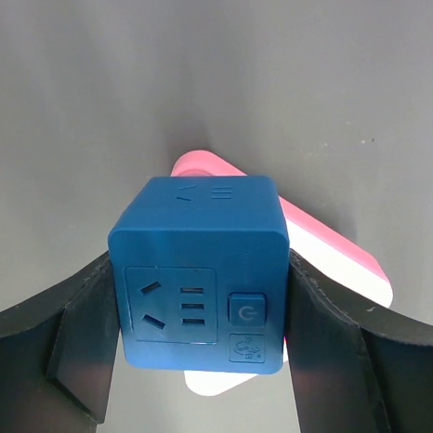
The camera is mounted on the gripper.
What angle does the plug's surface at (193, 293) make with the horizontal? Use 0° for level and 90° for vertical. 14 deg
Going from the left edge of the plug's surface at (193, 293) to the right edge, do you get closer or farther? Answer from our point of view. Closer
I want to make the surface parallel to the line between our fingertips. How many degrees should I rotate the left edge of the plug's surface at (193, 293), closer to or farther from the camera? Turn it closer to the camera by 6 deg
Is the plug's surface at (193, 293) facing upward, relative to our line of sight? No
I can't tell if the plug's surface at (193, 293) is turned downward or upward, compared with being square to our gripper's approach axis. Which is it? Upward
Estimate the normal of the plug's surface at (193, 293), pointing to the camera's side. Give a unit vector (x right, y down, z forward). [-0.08, 0.36, -0.93]
